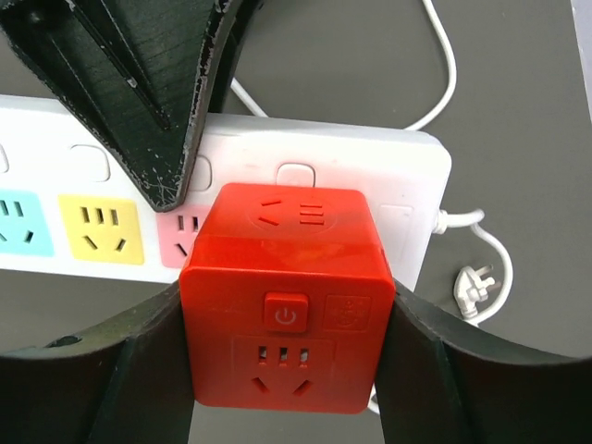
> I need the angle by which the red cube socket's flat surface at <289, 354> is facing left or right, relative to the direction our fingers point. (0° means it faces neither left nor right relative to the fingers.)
1° left
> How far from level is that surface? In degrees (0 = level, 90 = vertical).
34°
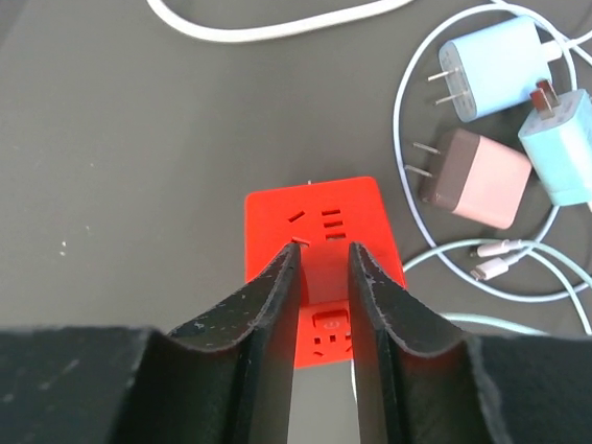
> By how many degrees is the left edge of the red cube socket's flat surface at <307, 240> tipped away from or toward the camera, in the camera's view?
4° away
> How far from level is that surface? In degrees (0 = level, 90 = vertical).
39°
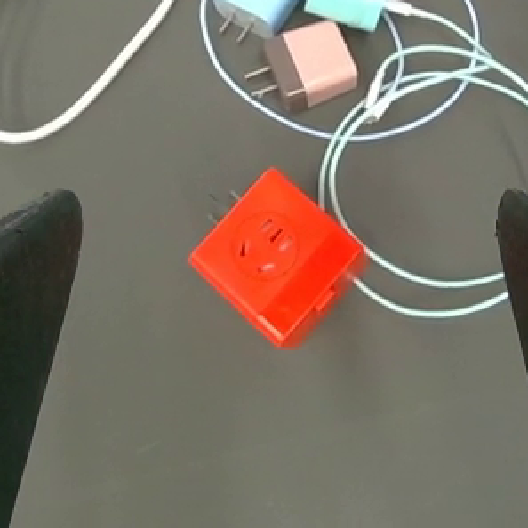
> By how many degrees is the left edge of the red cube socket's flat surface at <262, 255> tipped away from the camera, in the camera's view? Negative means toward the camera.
12
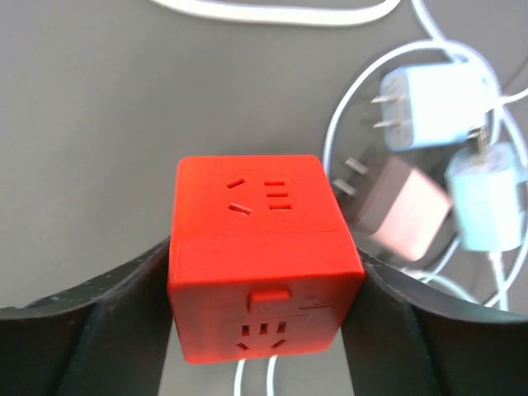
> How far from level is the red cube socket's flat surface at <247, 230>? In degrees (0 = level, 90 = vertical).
48°
